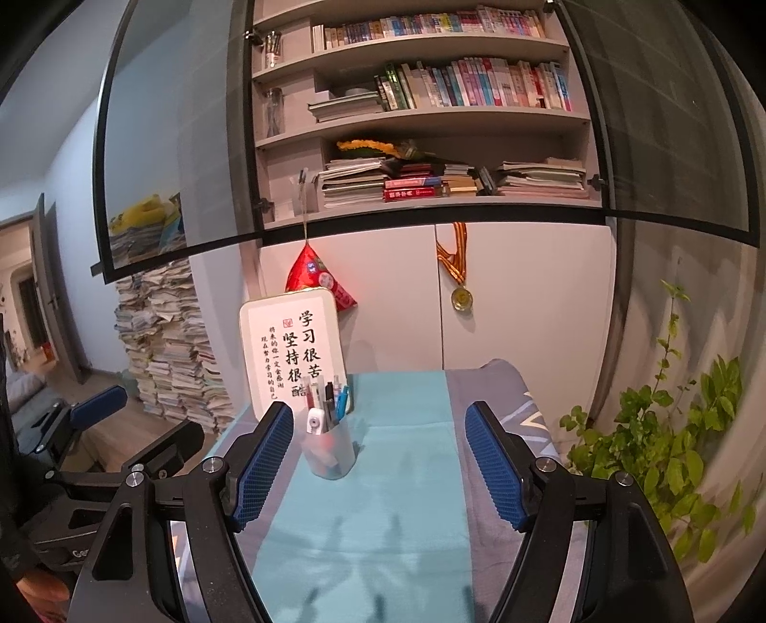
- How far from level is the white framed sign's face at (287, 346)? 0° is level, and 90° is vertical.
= 65°.
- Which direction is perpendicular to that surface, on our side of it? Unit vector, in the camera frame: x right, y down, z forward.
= (0.10, -0.14, -0.99)
